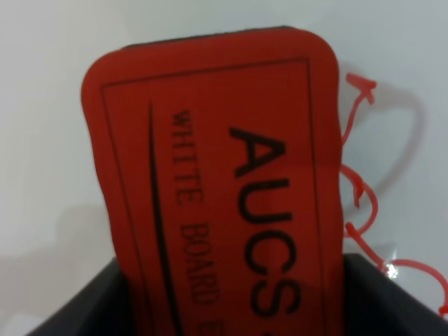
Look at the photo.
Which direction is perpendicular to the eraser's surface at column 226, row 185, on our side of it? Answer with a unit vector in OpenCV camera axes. (0.02, 0.25, -0.97)
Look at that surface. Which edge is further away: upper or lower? the lower edge
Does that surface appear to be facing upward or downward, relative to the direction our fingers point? upward
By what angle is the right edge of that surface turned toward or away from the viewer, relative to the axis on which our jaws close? toward the viewer by 1 degree
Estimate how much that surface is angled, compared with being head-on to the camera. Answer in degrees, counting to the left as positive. -1
